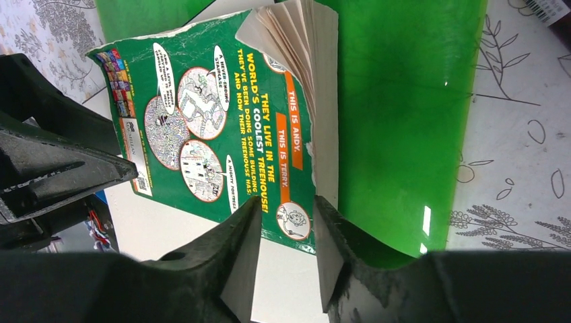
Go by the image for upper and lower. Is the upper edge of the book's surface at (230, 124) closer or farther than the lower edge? closer
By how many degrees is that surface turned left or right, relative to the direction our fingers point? left by 38°
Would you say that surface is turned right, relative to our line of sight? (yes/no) no
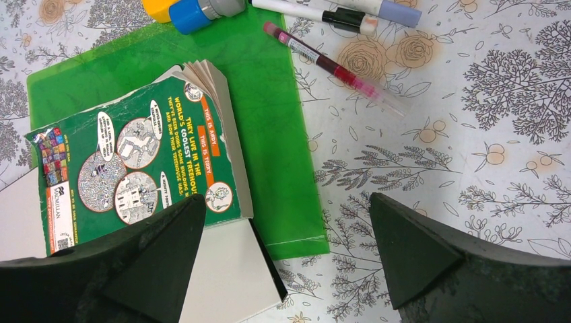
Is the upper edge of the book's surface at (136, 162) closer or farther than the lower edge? farther
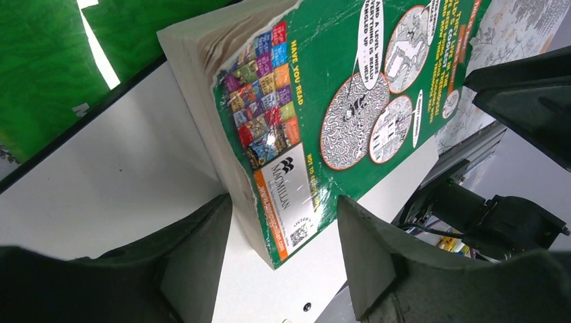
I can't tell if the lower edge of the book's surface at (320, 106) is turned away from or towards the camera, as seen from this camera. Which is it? away from the camera
